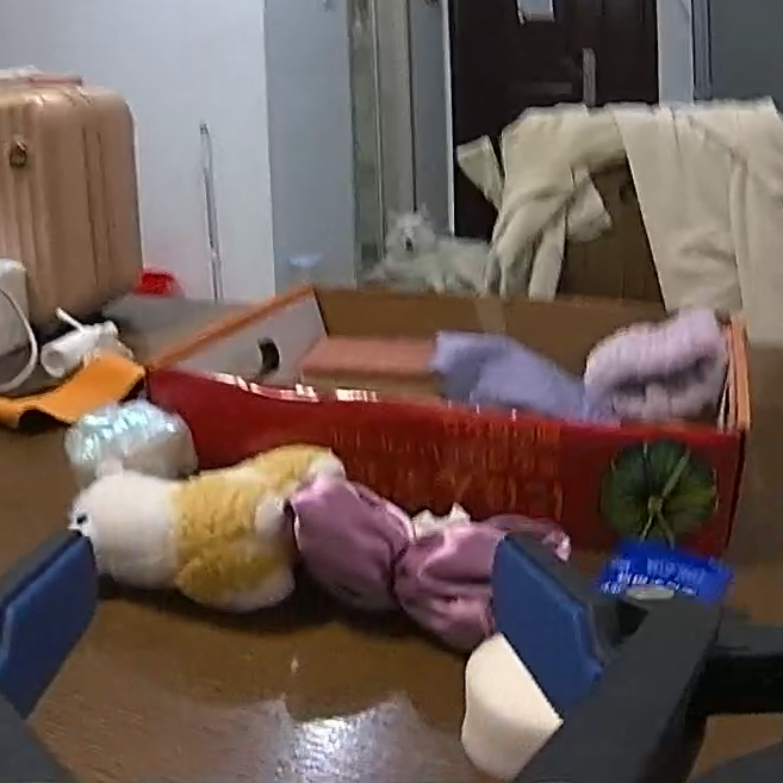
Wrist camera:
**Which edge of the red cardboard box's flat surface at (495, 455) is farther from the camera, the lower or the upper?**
lower

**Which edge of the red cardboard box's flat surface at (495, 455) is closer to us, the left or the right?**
right

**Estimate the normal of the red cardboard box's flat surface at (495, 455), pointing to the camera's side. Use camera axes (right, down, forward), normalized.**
x=-0.35, y=0.35, z=-0.87

